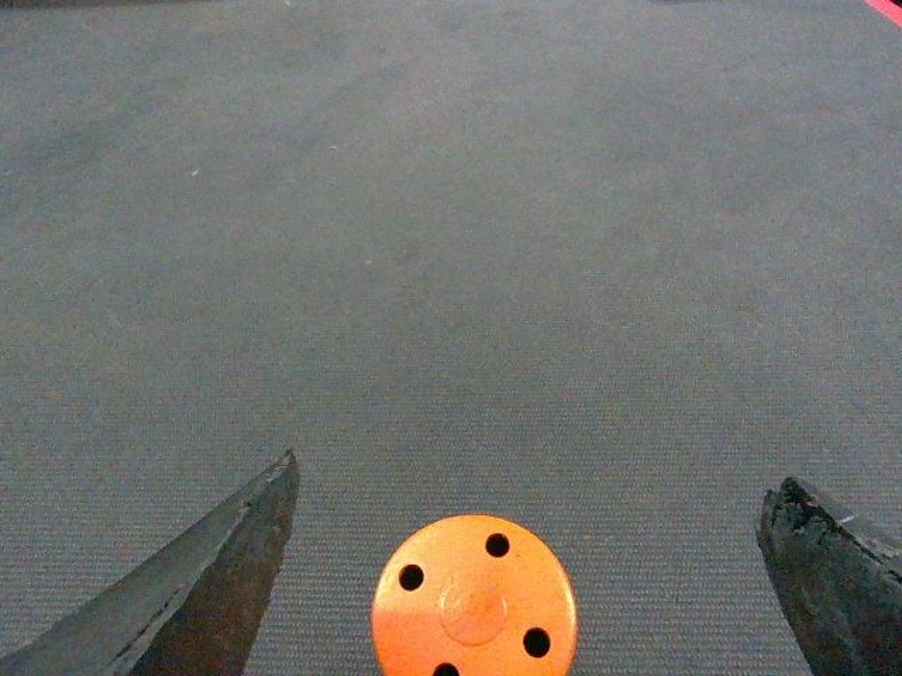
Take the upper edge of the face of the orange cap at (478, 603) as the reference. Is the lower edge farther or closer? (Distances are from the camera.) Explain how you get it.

Normal (right, down, forward): x=-0.06, y=-0.66, z=-0.75
Result: closer

